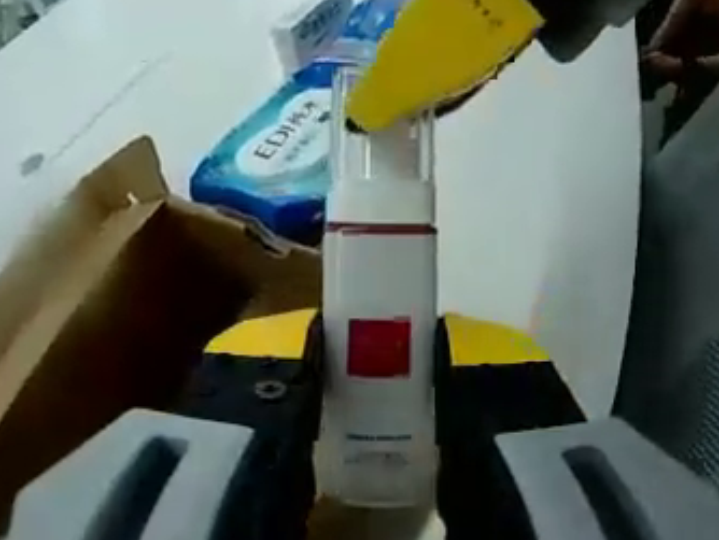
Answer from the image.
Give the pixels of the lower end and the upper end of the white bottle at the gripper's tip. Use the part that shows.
column 370, row 506 and column 387, row 70
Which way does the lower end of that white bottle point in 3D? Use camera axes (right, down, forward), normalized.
x=-0.05, y=1.00, z=-0.06
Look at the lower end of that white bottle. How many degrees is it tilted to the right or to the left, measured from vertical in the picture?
To the left by 2°
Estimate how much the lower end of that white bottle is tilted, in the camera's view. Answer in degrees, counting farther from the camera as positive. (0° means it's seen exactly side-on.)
-1
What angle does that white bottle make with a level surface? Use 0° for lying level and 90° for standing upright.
26°
